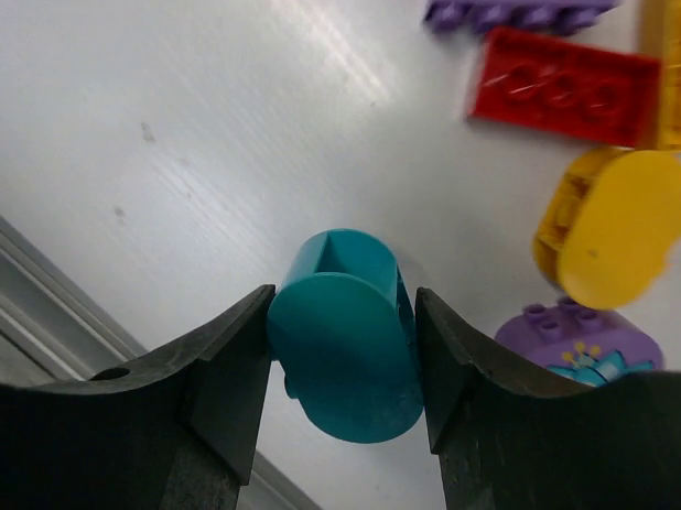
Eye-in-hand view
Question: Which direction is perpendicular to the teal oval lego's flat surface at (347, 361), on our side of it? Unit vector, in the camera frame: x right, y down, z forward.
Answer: [-0.17, 0.41, -0.90]

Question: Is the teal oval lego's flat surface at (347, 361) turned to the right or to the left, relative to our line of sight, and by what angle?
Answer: Left by 11 deg

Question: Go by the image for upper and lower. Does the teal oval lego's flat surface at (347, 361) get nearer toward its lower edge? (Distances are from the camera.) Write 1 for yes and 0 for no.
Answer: 0

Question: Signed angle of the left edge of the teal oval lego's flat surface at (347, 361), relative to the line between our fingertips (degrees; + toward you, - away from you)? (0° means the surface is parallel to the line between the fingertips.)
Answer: -7

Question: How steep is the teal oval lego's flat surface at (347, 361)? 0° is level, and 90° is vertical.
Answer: 9 deg

